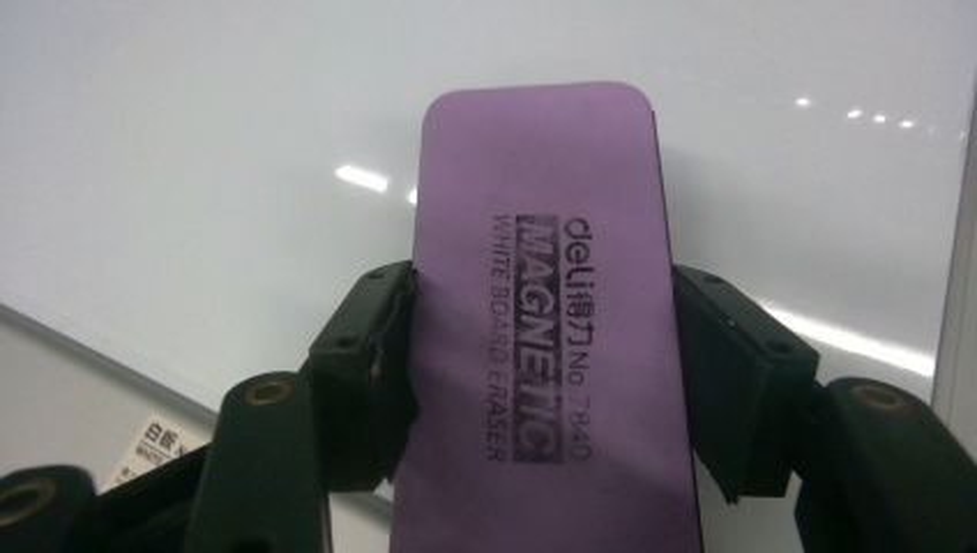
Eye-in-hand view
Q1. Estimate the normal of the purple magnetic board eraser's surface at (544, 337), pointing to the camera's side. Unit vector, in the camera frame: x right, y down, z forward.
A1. x=-0.13, y=-0.27, z=-0.96

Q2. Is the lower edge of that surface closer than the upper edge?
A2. yep

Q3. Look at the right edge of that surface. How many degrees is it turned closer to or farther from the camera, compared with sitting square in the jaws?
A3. closer to the camera by 8°

